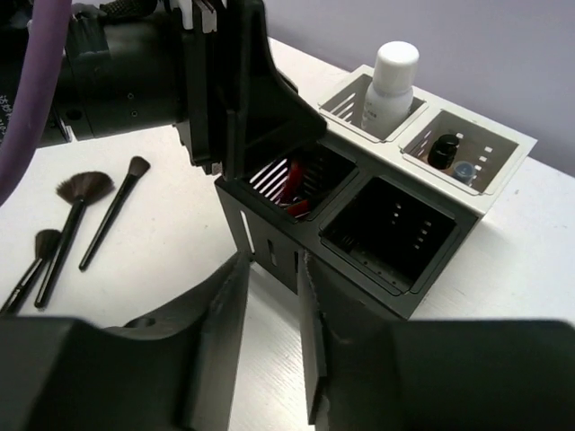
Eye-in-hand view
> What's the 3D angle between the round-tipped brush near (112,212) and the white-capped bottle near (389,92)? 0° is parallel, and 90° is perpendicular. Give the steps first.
Ends: upper (143,158); lower (80,270)
Axis, lower to upper (right, down, forward): [0.21, -0.82, 0.53]
Other ends: upper (402,41); lower (378,138)
Other axis, lower to upper: [0.02, -0.69, -0.73]
Result: 79 deg
